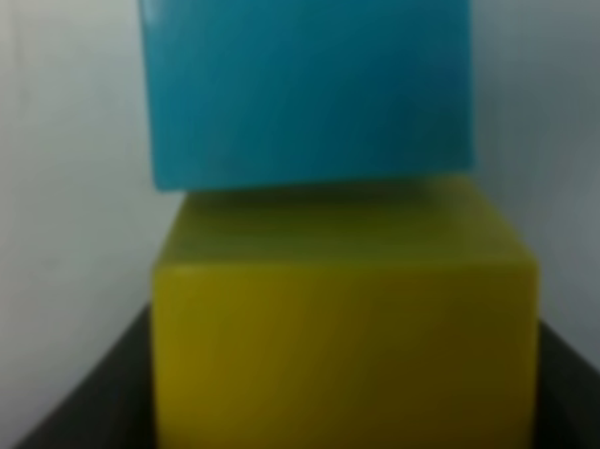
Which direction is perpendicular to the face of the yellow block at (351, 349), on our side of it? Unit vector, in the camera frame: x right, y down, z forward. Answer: (0.03, 0.28, -0.96)
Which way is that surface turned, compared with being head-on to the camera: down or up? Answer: down
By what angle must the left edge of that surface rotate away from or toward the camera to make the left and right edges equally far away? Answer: turn it away from the camera by 6°
